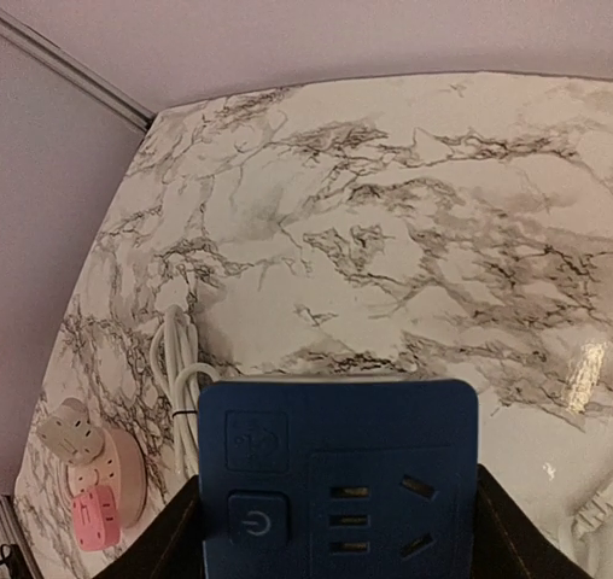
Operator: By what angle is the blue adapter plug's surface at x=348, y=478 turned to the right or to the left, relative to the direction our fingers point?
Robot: 1 degree left
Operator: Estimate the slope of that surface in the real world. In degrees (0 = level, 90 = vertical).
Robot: 33 degrees
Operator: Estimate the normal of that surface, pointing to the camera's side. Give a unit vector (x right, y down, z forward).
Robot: [-0.06, -0.20, -0.98]
